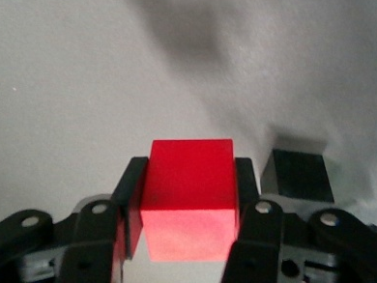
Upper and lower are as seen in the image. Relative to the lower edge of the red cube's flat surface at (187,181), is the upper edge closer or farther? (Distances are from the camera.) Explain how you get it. Normal (right, down, forward): (-0.06, -0.70, -0.71)
Result: farther
